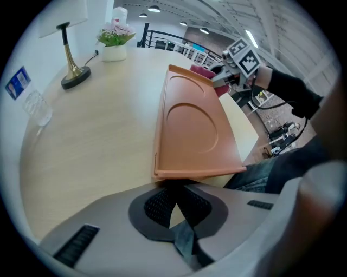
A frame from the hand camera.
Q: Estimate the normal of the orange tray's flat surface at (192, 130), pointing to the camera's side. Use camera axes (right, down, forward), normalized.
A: x=0.30, y=-0.39, z=-0.87
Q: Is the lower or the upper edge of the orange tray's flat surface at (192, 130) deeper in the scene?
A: the upper edge
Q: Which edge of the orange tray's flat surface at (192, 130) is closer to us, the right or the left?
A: the left edge
